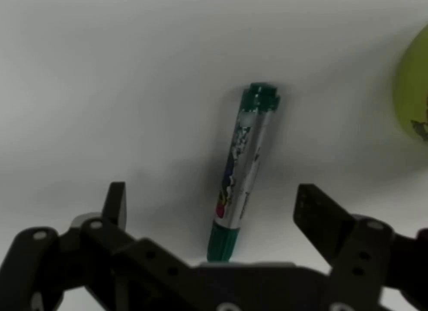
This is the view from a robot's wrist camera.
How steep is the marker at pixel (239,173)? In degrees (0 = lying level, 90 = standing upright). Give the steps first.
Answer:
Ends: lower (217,264); upper (261,82)
Axis, upper to lower (right, down, forward): [-0.19, 0.92, 0.33]
Up: [0.15, 0.36, -0.92]
Result: 0°
